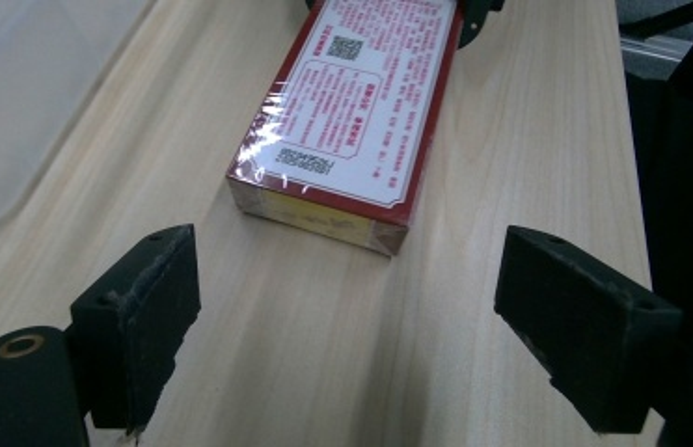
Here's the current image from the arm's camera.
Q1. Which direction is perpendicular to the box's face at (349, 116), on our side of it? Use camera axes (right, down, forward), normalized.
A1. x=0.09, y=-0.43, z=-0.90

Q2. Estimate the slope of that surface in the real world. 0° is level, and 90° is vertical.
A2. 3 deg

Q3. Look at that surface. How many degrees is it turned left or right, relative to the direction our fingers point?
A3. 1 deg right

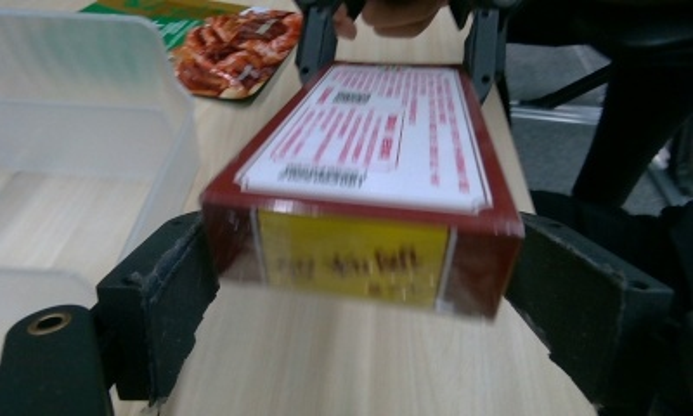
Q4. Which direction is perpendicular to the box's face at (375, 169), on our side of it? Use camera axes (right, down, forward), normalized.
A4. x=0.01, y=-0.80, z=-0.59

